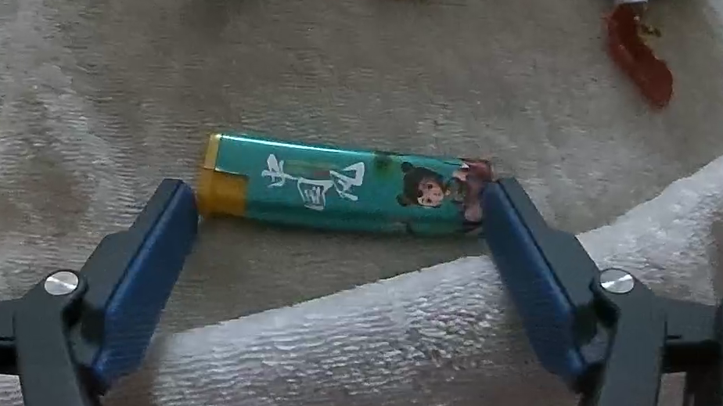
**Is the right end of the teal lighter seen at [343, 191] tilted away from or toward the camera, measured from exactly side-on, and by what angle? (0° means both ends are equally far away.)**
away from the camera by 5 degrees

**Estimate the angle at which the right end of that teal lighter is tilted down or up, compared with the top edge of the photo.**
down by 6 degrees

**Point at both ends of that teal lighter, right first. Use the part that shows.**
[488, 203] and [199, 171]

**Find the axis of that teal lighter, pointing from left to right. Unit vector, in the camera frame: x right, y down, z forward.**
[0.99, 0.10, 0.12]

